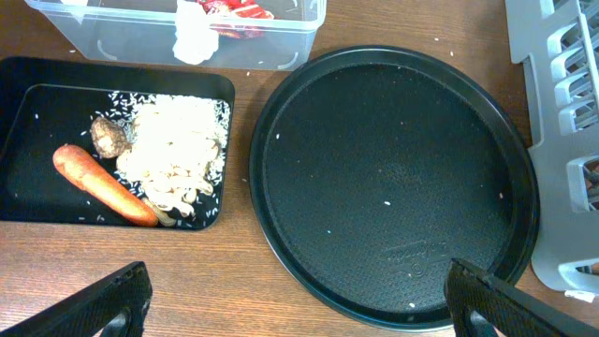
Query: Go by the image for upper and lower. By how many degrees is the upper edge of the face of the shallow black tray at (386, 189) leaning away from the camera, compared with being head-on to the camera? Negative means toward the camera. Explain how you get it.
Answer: Normal (right, down, forward): (0.11, -0.32, -0.94)
Result: 16
